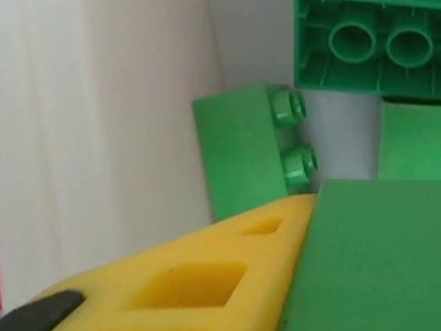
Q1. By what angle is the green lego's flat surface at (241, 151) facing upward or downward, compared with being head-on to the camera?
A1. downward by 8 deg

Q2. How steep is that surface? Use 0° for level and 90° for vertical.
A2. 2 deg

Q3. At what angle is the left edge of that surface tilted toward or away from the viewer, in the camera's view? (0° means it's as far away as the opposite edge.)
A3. away from the viewer by 17 deg

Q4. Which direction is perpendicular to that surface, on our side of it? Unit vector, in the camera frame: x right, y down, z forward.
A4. [-0.32, 0.15, -0.94]

